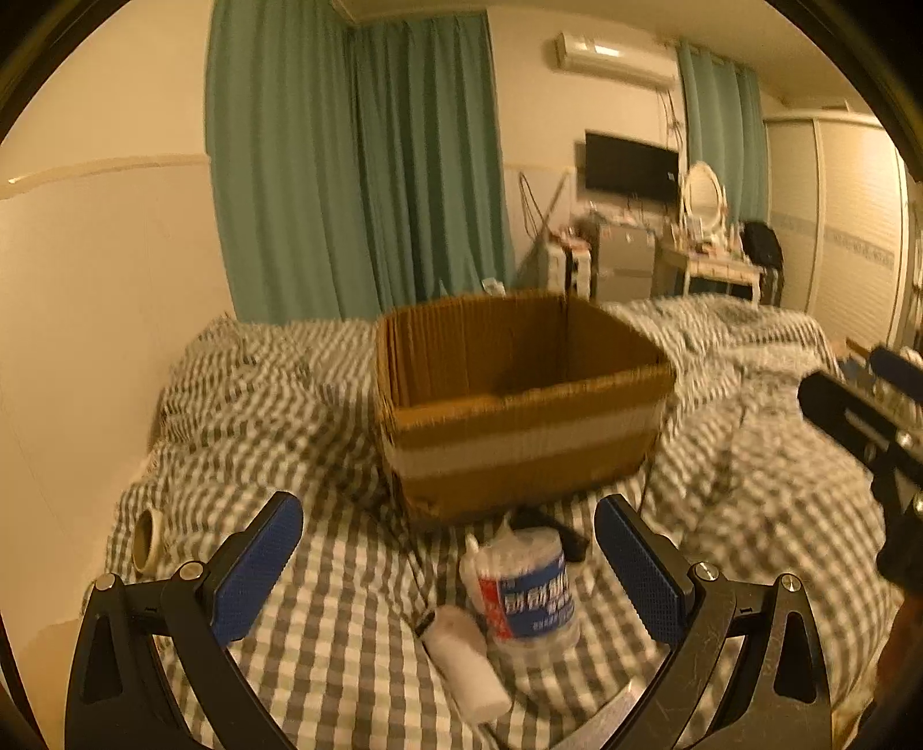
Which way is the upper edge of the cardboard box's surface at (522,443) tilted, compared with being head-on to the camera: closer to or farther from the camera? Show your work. Normal (right, down, forward): x=0.27, y=0.44, z=-0.86
Result: closer to the camera
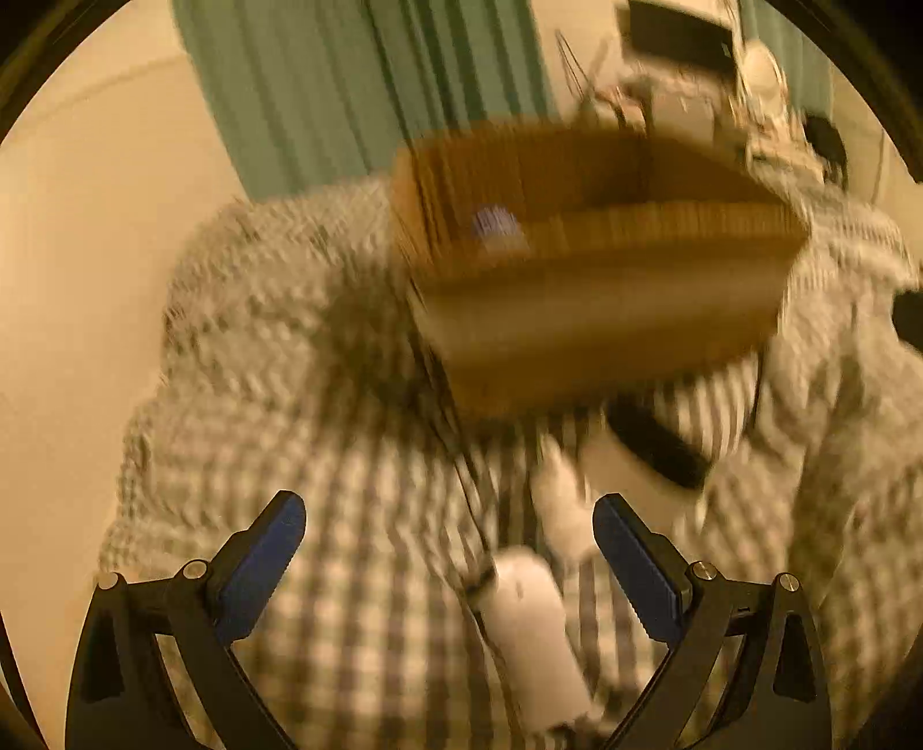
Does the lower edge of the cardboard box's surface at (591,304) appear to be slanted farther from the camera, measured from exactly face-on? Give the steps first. Normal (right, down, forward): x=0.18, y=0.73, z=-0.66
Result: yes
